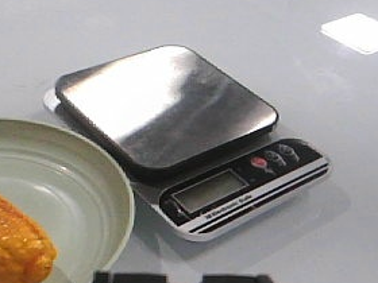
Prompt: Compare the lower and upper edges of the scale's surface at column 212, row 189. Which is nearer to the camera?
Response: The lower edge.

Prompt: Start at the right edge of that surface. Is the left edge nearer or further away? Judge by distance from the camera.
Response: Nearer.

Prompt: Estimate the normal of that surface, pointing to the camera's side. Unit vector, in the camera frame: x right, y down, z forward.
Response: [0.16, -0.75, -0.64]

